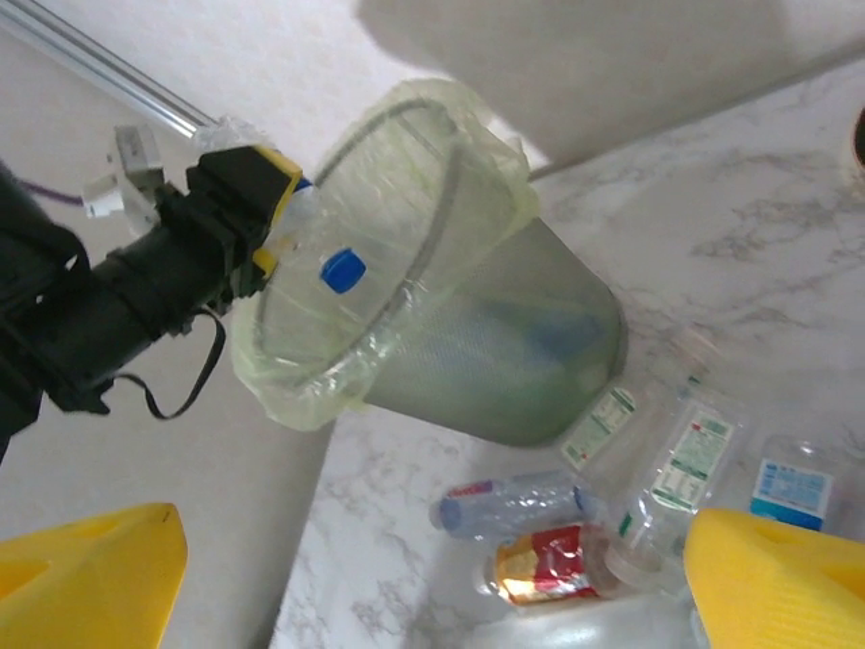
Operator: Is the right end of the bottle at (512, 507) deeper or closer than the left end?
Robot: closer
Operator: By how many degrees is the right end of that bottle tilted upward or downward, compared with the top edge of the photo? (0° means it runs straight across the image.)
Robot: 11 deg up
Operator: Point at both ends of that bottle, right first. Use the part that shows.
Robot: (596, 491) and (431, 522)
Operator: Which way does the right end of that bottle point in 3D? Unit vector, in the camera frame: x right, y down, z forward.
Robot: x=0.73, y=-0.36, z=-0.58
